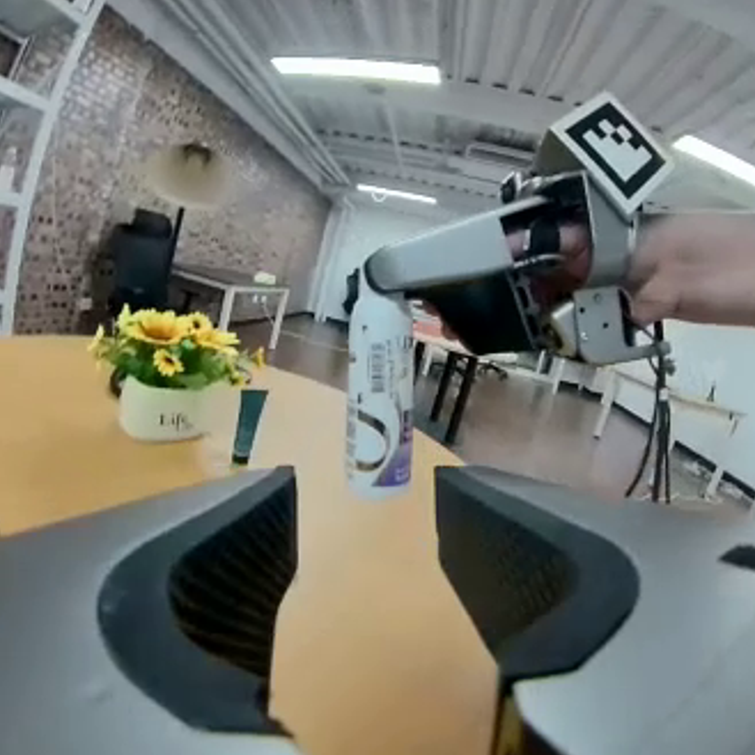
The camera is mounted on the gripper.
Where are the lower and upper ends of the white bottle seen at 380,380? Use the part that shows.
378,497 and 382,269
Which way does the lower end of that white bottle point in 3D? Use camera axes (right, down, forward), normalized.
[-0.02, 0.99, 0.11]
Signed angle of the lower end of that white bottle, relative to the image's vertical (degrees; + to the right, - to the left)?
-1
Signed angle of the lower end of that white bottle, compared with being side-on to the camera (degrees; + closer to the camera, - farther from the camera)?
-7
